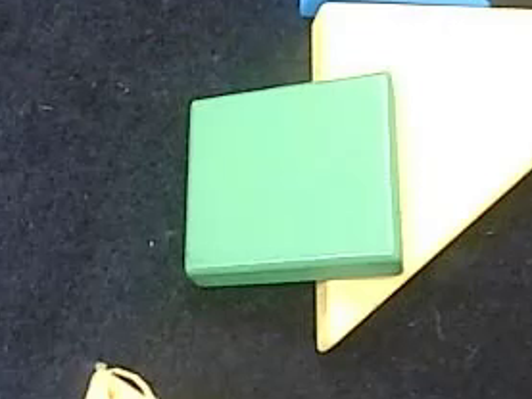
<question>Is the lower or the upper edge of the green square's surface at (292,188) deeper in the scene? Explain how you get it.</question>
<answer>Normal (right, down, forward): [-0.16, -0.36, -0.92]
Result: the upper edge</answer>
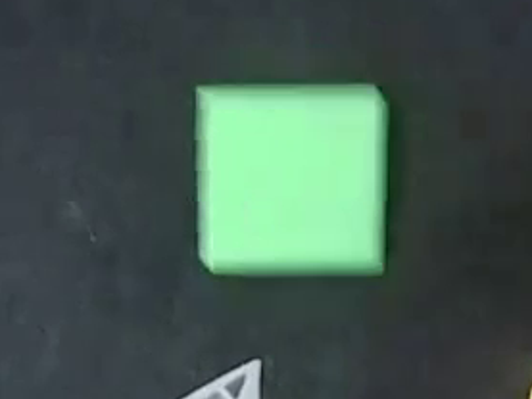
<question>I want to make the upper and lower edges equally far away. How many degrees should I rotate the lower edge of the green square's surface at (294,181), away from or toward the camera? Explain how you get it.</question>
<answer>Normal (right, down, forward): [-0.07, 0.08, -0.99]
Result: turn it 3° toward the camera</answer>
